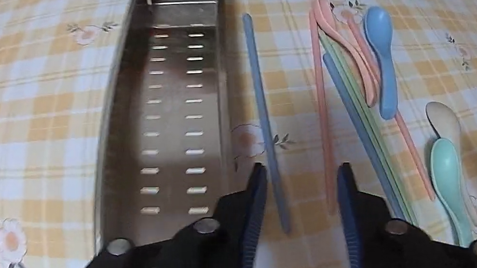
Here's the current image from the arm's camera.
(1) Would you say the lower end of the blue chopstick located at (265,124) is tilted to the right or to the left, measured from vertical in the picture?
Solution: Right.
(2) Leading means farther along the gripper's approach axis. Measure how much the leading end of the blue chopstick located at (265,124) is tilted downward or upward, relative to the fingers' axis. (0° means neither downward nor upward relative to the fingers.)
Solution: 43° up.
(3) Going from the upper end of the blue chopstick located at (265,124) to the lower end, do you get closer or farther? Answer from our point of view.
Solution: Closer.
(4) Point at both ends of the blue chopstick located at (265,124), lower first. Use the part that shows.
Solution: (287,234) and (246,13)
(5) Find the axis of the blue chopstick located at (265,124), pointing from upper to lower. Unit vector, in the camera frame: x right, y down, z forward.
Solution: [0.12, 0.90, -0.43]
